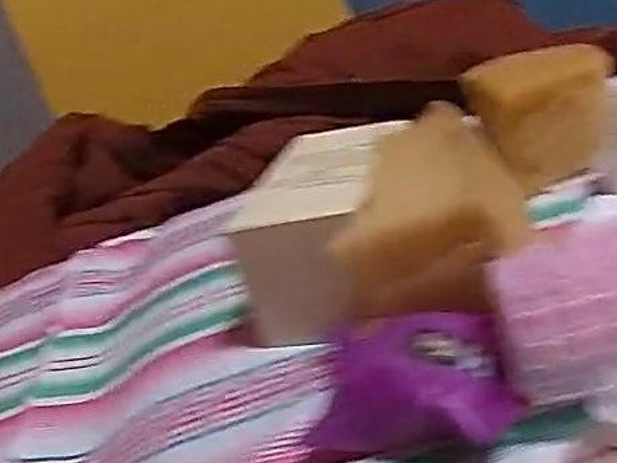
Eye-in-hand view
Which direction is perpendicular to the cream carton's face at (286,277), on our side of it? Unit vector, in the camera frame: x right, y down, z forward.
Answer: [-0.31, 0.42, -0.85]
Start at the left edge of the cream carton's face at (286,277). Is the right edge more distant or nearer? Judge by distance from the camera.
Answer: nearer
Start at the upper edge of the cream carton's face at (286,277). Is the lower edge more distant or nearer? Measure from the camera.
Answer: more distant
